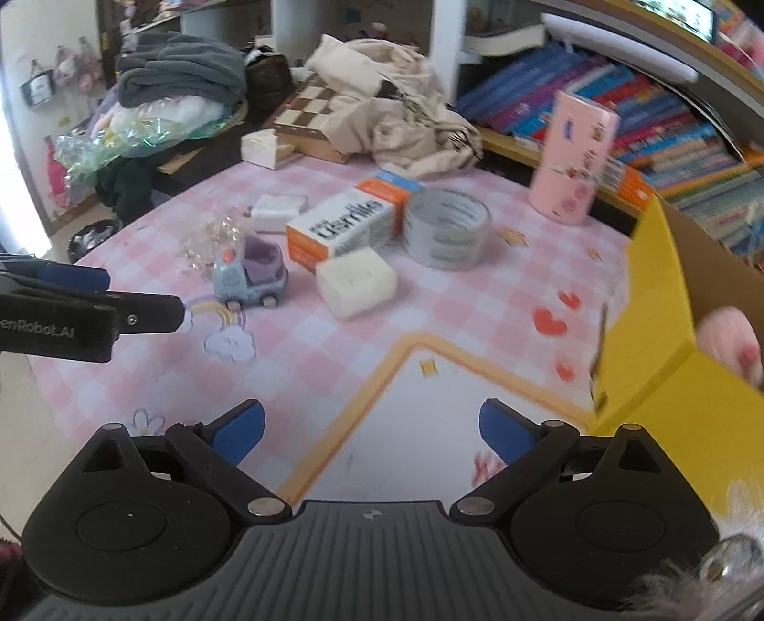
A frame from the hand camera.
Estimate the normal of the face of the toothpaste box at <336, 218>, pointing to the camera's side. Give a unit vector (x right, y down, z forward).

(0.07, -0.68, -0.73)

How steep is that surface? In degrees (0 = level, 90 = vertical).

1°

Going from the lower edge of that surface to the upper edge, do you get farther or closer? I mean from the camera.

farther

